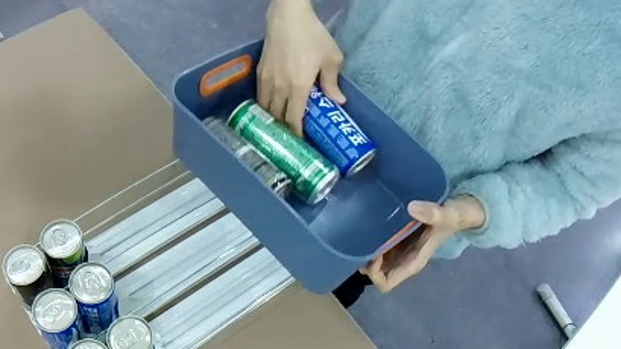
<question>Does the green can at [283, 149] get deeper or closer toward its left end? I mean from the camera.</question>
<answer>Deeper.</answer>
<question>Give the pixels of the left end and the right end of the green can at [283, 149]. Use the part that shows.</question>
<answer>[236, 108] and [330, 191]</answer>
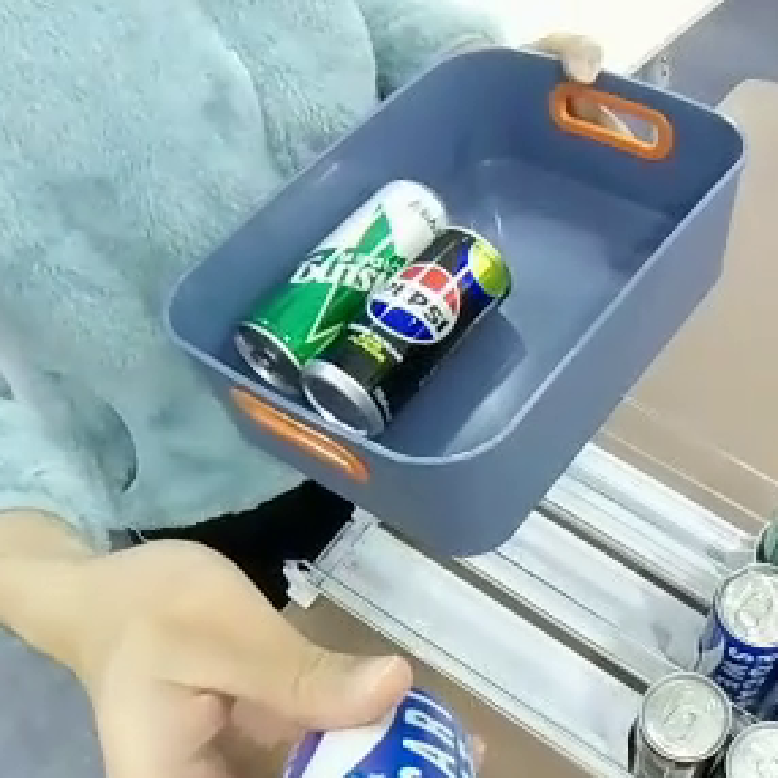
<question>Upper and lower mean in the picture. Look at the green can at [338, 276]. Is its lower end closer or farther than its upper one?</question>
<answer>Closer.</answer>
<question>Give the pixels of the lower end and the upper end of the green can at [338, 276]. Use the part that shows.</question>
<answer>[250, 367] and [429, 187]</answer>
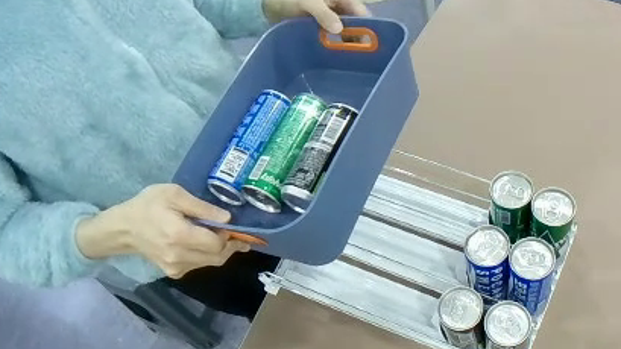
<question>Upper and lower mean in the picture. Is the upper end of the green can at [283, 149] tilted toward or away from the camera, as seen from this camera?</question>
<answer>Away.</answer>
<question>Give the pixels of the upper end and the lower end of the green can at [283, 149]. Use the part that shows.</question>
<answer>[314, 95] and [254, 205]</answer>
